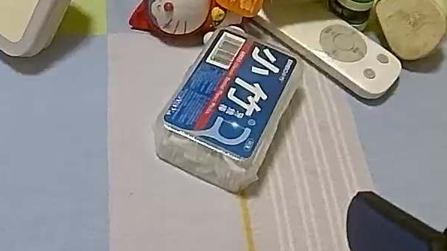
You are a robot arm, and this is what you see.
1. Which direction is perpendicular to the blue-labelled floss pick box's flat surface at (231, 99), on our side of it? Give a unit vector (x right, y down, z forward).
[0.14, -0.55, -0.82]
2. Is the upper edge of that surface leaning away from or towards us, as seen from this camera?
away from us
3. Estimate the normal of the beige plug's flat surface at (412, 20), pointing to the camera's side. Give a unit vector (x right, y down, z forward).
[-0.50, 0.11, -0.86]
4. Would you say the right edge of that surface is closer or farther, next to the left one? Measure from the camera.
closer
